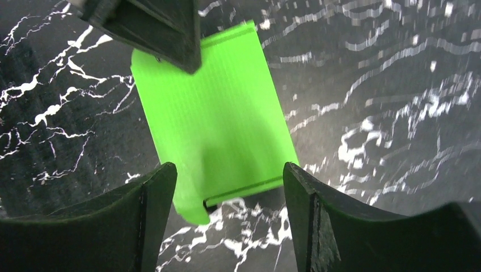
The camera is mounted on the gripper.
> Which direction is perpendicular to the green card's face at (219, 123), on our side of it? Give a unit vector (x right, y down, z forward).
[-0.05, -0.01, -1.00]
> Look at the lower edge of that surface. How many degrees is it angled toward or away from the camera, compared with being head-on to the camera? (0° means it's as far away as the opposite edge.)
3° toward
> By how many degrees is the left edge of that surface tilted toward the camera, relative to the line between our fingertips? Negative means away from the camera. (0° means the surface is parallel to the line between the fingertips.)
-4
